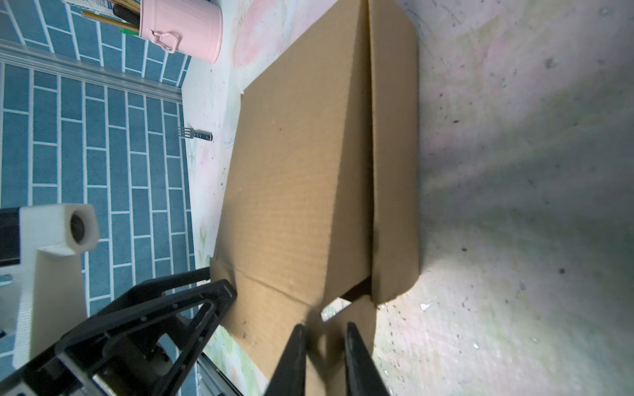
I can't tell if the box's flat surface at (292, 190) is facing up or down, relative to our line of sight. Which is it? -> up
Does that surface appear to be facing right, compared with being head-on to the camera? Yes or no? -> no
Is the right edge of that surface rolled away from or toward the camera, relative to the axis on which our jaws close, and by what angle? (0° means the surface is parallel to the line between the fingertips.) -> toward by 47°
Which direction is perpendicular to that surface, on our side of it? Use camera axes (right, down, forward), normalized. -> x=-0.74, y=-0.23, z=-0.63
